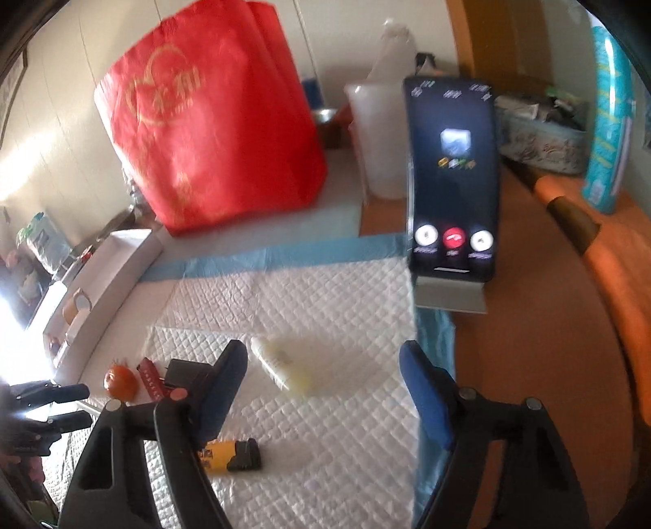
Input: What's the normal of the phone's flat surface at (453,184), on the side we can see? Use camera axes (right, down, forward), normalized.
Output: (-0.41, 0.28, -0.87)
